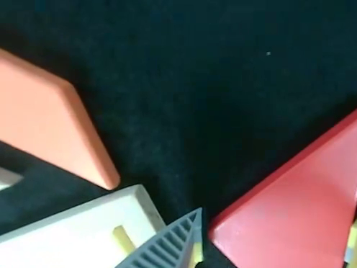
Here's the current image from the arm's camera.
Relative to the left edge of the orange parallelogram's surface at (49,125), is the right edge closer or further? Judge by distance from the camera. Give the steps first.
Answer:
Normal (right, down, forward): x=-0.19, y=0.33, z=-0.92
Result: closer
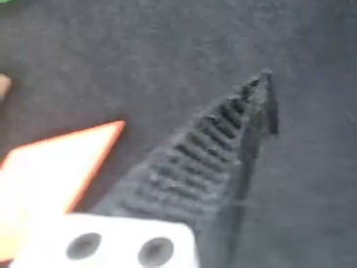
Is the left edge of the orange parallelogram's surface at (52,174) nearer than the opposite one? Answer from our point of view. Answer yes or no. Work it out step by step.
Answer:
Normal (right, down, forward): x=-0.22, y=0.23, z=-0.95
Result: no
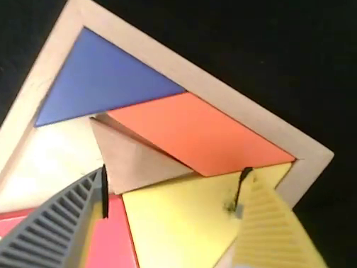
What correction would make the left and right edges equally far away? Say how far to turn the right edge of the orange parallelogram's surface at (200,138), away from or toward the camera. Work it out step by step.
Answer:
Normal (right, down, forward): x=0.04, y=0.18, z=-0.98
Result: turn it toward the camera by 6°
